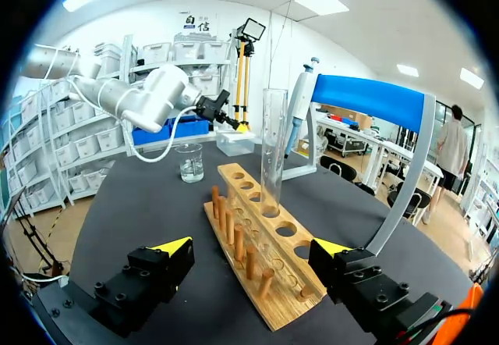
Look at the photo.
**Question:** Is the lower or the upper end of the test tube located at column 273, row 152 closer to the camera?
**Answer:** Upper.

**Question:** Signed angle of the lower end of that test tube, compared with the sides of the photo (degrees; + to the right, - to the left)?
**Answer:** -4

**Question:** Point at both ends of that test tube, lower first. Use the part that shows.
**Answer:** column 267, row 216 and column 276, row 88

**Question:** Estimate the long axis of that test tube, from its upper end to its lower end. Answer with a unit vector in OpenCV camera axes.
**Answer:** [0.00, 0.88, 0.47]

